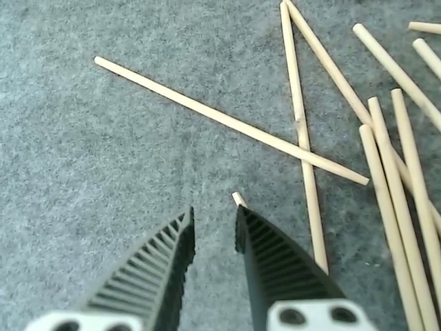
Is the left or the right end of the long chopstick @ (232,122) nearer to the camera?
The right end.
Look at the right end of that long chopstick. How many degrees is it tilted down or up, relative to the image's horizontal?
25 degrees down.
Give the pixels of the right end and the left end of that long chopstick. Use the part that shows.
(367,184) and (94,59)
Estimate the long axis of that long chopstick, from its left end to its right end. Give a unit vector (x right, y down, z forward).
[0.84, 0.43, -0.34]
